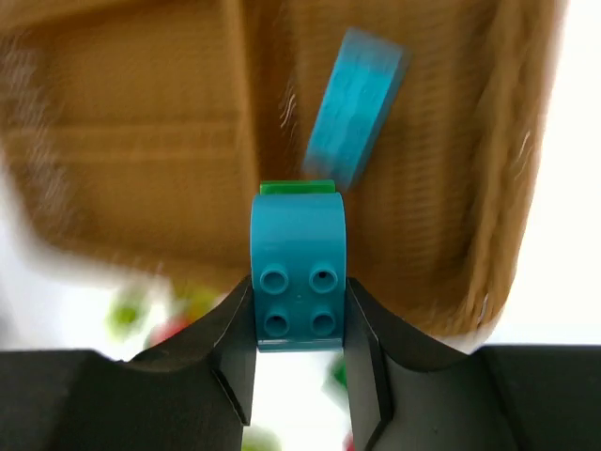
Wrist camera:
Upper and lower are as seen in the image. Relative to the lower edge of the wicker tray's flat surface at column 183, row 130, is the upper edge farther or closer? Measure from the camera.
Closer.
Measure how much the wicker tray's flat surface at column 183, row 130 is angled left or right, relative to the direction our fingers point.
33° left.
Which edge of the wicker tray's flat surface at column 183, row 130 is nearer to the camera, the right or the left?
The right edge.
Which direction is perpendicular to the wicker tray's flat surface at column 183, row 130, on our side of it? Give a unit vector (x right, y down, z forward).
(-0.50, 0.29, -0.82)
